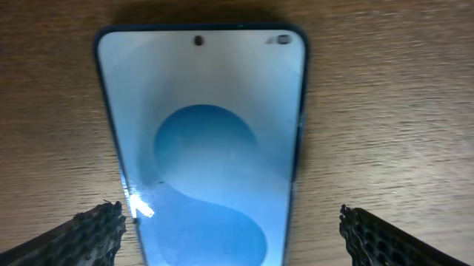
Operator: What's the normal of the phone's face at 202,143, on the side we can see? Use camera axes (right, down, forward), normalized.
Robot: [-0.02, 0.41, -0.91]
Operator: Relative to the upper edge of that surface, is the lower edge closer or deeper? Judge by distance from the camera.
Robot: deeper
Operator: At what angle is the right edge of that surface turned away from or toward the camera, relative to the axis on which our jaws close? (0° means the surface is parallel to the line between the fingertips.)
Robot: 1° toward the camera
